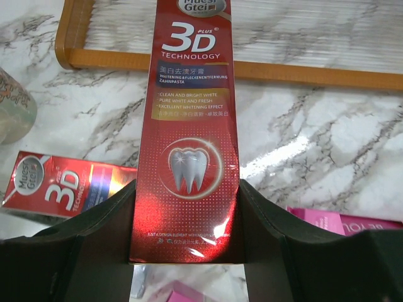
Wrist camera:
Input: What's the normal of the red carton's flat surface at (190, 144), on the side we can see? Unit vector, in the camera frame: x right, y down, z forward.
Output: (0.08, -0.40, -0.91)
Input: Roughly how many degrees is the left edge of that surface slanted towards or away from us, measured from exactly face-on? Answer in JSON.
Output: {"direction": "towards", "degrees": 2}
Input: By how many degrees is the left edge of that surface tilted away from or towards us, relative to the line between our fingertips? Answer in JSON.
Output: {"direction": "towards", "degrees": 5}
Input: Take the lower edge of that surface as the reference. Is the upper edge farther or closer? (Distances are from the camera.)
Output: Farther.
